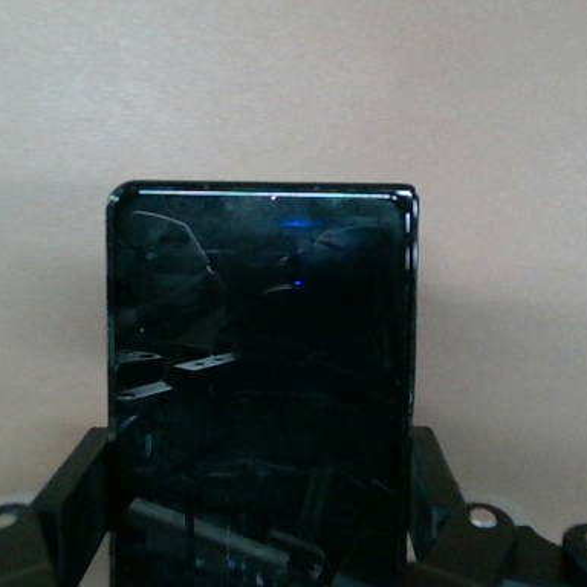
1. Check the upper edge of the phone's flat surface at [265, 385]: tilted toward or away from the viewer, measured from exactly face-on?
Toward the viewer
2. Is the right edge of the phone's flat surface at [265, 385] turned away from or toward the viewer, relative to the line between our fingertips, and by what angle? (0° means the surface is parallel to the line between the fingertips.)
1° toward the viewer
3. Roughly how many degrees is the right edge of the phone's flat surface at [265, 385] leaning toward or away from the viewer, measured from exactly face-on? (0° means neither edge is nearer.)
4° toward the viewer
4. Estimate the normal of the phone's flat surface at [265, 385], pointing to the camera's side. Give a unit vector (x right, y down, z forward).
[-0.02, 0.17, -0.99]
